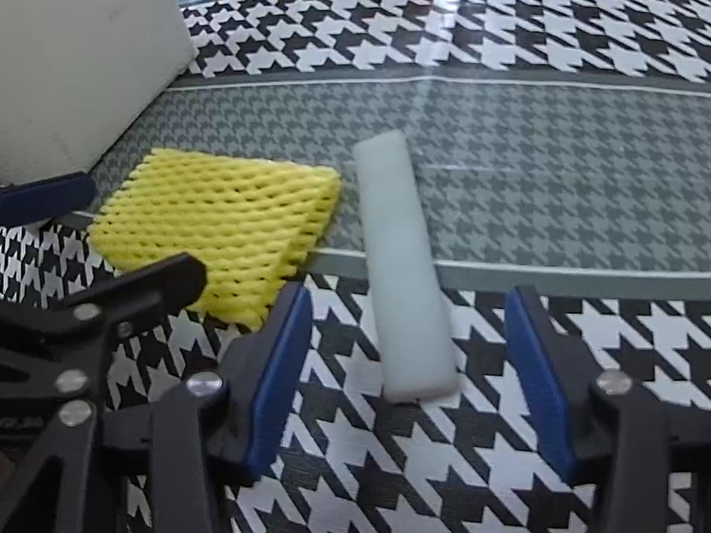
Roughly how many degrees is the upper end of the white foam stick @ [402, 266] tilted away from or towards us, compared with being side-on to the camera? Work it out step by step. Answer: Ends: upper [379, 133]; lower [426, 398]
Axis, lower to upper (right, down, forward): (-0.10, -0.87, 0.48)
Result: Away by 30°
